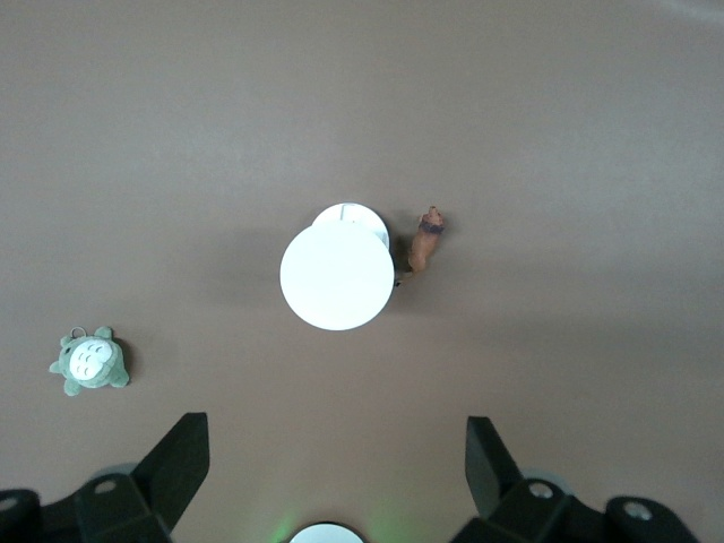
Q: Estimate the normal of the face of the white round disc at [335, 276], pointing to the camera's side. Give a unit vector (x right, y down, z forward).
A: (0.04, -0.11, -0.99)
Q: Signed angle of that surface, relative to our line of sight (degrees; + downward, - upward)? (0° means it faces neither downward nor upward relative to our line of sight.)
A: -6
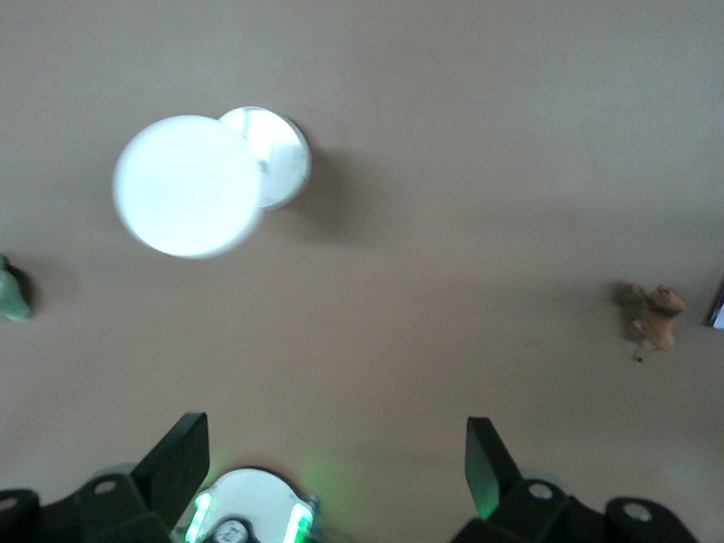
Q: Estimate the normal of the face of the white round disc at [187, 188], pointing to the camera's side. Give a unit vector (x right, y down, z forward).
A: (0.00, 0.02, -1.00)
